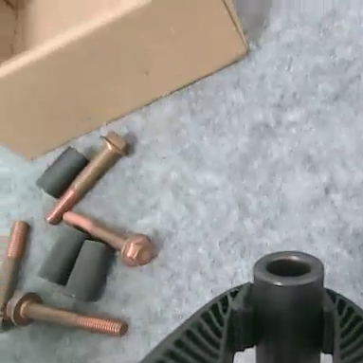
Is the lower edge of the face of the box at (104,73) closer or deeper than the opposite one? Deeper.
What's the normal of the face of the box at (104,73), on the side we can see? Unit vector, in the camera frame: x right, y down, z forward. x=0.20, y=0.81, z=-0.56
